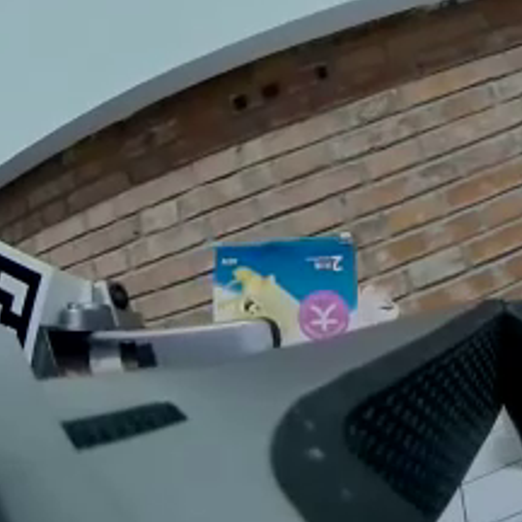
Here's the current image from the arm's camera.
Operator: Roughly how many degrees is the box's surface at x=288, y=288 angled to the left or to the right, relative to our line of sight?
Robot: 15 degrees to the left
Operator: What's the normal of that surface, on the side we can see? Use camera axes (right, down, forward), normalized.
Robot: [-0.33, -0.13, -0.94]
